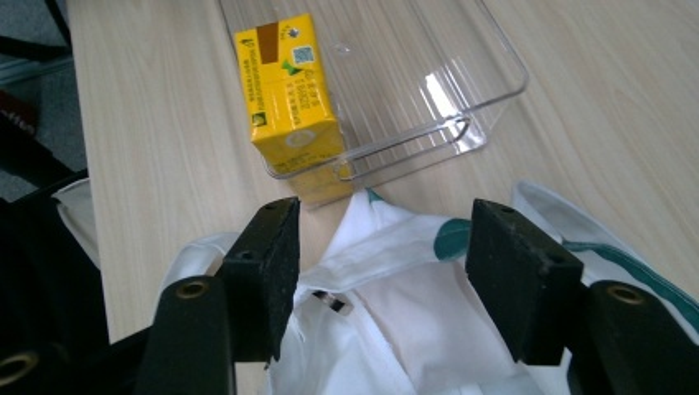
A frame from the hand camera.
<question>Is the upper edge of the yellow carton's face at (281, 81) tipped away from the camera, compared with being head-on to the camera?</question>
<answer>yes</answer>
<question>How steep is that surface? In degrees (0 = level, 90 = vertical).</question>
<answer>1 degree</answer>
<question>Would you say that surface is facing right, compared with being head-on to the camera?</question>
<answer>no</answer>
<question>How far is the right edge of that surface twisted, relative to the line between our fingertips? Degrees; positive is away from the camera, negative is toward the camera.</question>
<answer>-6</answer>
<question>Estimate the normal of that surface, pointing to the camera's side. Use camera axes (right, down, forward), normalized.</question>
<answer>x=-0.10, y=-0.28, z=-0.95</answer>
